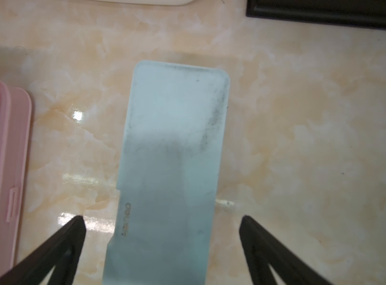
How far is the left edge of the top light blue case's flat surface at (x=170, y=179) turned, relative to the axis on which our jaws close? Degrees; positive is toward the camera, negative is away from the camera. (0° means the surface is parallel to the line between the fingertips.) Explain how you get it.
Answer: Normal (right, down, forward): [0.14, -0.03, -0.99]
Line between the fingertips: [0.98, 0.01, 0.18]
Result: -2
